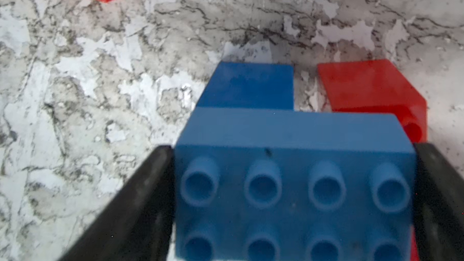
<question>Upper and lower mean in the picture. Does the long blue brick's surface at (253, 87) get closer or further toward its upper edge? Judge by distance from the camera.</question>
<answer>Further.</answer>
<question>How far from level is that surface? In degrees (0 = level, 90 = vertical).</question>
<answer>89°.</answer>
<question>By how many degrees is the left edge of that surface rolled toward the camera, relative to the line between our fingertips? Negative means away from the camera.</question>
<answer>3</answer>
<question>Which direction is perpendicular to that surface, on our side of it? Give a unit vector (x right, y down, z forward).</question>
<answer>[0.01, -0.87, -0.50]</answer>
